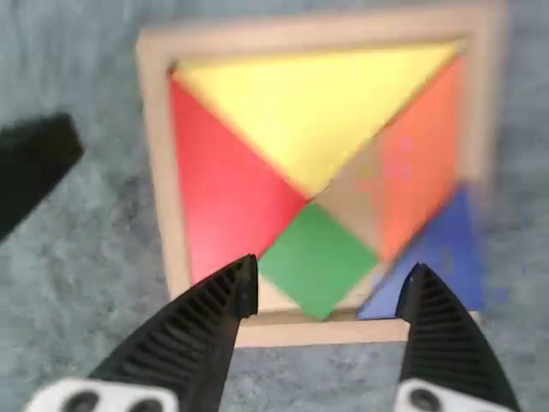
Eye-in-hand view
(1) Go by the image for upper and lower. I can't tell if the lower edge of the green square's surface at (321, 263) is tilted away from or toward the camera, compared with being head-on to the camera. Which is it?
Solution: Away.
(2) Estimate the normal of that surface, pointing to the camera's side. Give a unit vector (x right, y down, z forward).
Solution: [-0.10, 0.22, -0.97]
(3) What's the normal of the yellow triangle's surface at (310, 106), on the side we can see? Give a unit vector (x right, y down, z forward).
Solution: [-0.10, 0.24, -0.97]
